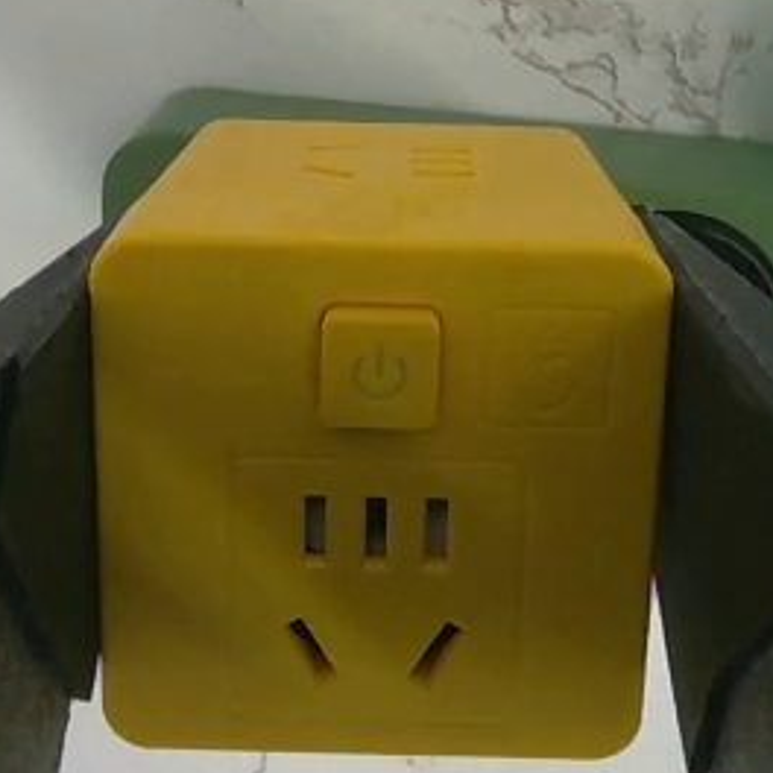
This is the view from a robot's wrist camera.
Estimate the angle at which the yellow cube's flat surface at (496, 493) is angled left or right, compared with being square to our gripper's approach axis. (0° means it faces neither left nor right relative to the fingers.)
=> 0 deg
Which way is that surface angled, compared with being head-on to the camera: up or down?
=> down
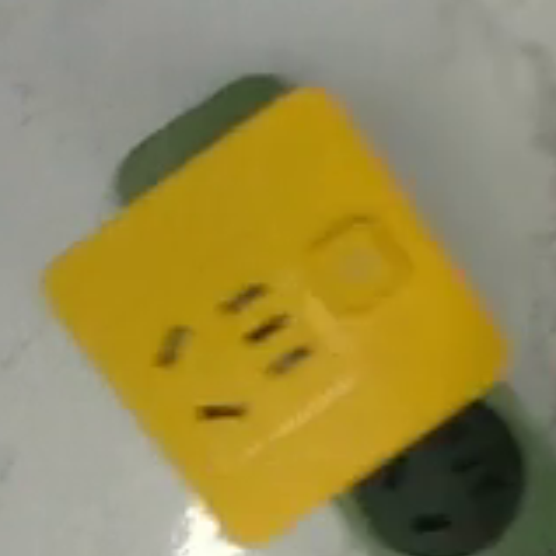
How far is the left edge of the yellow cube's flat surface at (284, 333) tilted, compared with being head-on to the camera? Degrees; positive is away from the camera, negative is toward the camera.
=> 8
